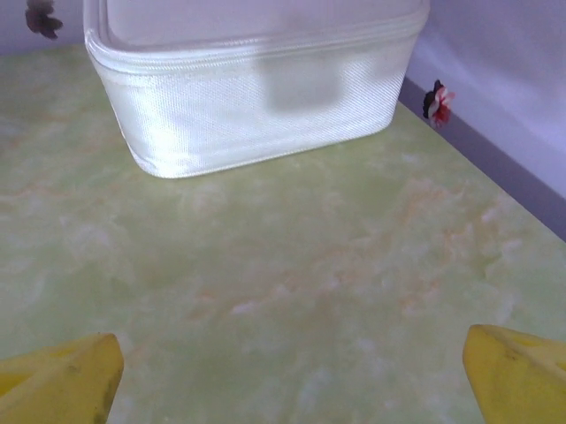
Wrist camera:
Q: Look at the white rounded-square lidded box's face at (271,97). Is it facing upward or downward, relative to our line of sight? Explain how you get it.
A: Normal (right, down, forward): x=0.35, y=0.73, z=-0.59
Result: down
